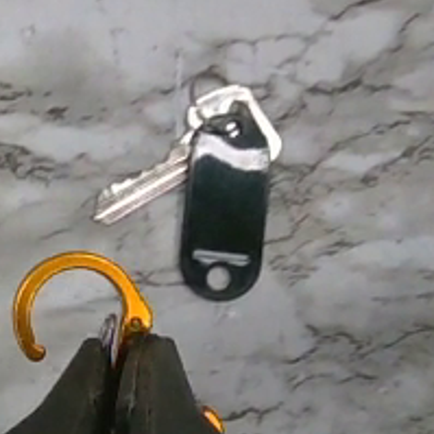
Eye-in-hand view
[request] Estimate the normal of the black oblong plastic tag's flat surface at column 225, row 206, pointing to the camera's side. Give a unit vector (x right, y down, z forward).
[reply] x=0.22, y=-0.10, z=-0.97
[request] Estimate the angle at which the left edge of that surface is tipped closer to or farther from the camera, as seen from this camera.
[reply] Closer to the camera by 13 degrees
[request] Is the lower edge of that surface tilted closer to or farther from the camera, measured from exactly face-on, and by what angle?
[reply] Closer to the camera by 7 degrees
